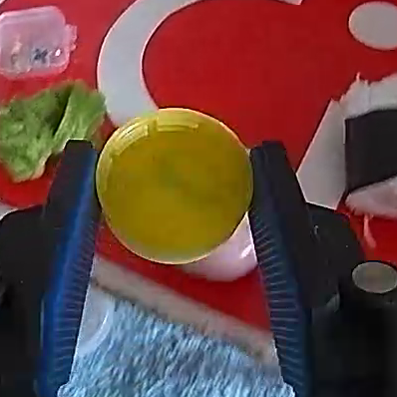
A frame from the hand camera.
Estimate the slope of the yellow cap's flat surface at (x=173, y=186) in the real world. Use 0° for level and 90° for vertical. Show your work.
Normal (right, down, forward): [-0.14, 0.01, -0.99]
Up: [-0.01, -0.49, -0.87]
Result: 31°
